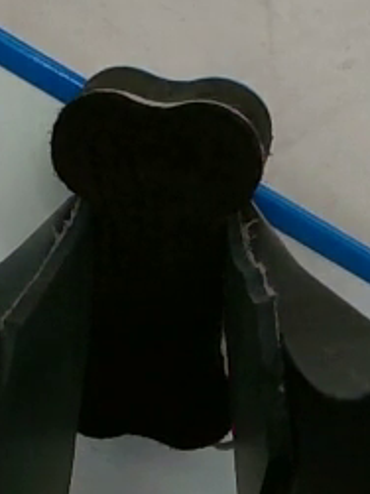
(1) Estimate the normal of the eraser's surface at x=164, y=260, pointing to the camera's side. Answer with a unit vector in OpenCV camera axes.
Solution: x=-0.12, y=0.42, z=-0.90
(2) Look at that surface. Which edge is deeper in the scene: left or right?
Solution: The left edge.
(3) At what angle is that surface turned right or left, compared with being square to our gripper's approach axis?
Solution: 8° left.
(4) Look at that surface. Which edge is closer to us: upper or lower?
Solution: The upper edge.
